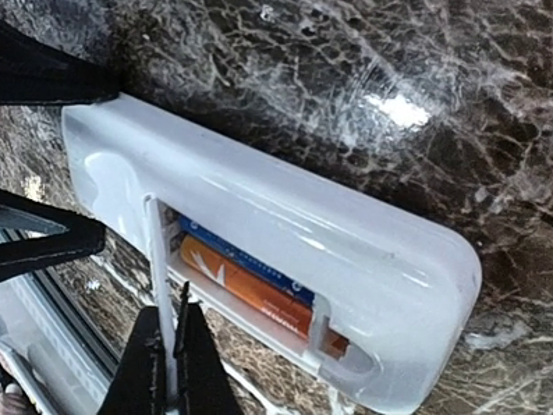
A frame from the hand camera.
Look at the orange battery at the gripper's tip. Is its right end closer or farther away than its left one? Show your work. Ends: right x=313, y=327; left x=181, y=243
Axis, left to right (right, down, forward): [0.81, 0.43, -0.40]
Result: Closer.
